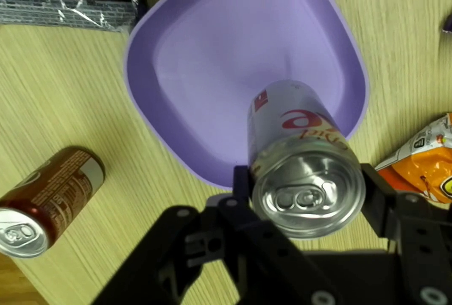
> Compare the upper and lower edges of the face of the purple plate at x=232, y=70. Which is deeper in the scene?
Lower
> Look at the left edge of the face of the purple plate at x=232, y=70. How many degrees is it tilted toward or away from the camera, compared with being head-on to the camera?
7 degrees away
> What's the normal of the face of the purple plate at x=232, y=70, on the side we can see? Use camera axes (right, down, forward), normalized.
x=-0.13, y=0.48, z=-0.87
